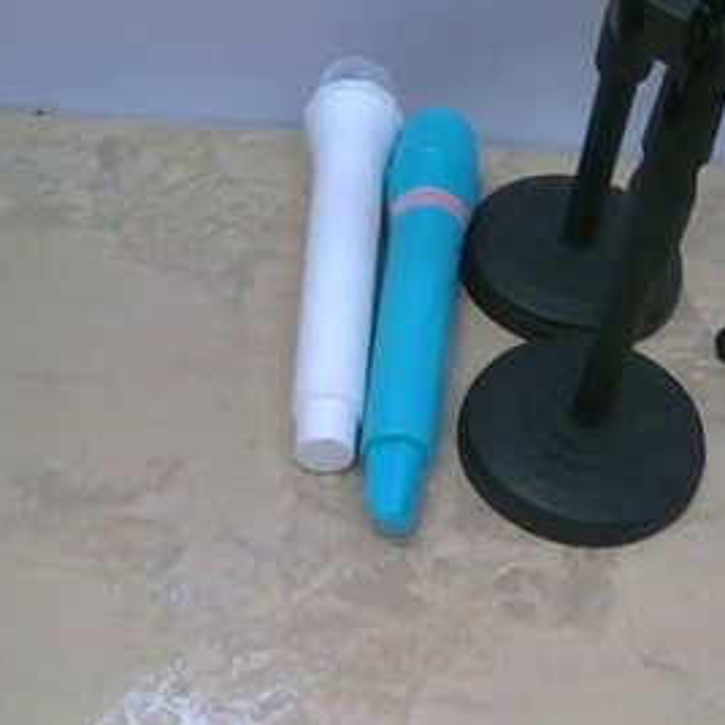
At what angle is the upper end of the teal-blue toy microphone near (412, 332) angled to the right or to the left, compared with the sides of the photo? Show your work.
Ends: upper (441, 109); lower (386, 536)
Result: Right by 7°
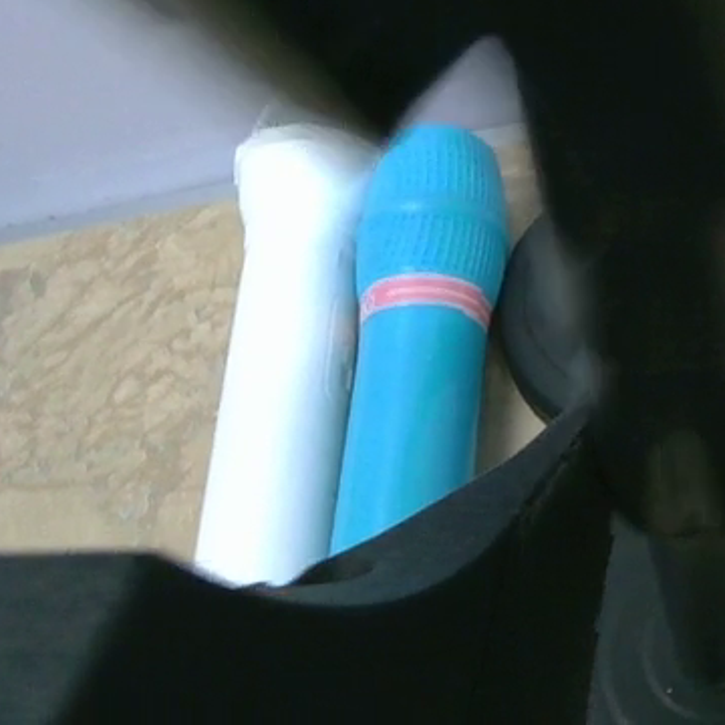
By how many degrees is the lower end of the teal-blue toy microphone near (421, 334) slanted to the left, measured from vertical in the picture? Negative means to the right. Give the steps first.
Ends: lower (396, 553); upper (445, 127)
Result: 7
